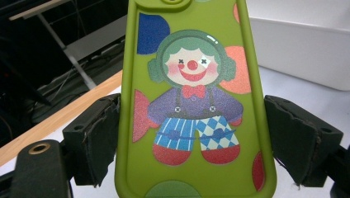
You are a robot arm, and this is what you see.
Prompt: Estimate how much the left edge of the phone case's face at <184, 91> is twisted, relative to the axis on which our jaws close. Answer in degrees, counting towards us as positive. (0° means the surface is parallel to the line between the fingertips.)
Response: 1

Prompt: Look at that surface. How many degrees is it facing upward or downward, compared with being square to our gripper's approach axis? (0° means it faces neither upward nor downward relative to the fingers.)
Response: 34 degrees up

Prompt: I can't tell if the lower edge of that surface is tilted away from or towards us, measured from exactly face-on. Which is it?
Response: Towards

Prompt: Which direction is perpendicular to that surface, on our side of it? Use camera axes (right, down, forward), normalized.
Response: x=0.01, y=-0.29, z=-0.96

